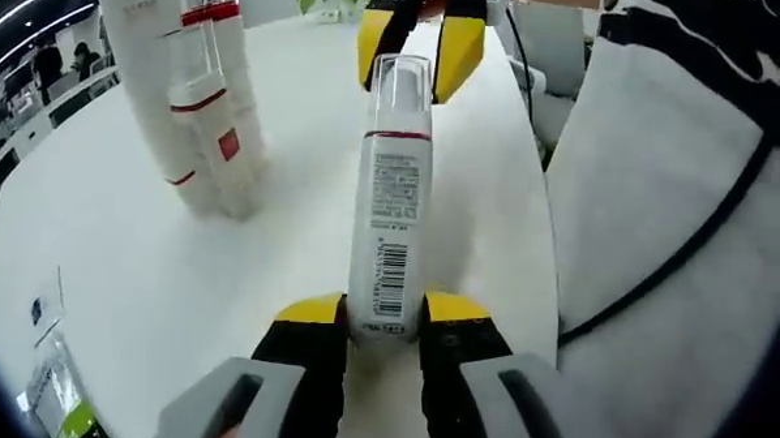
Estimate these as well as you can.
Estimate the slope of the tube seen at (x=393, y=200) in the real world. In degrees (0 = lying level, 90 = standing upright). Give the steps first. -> Ends: upper (x=404, y=55); lower (x=378, y=344)
Axis, lower to upper (right, down, forward): (0.09, -0.99, 0.06)
Up: (0.03, -0.68, -0.74)
Result: 39 degrees
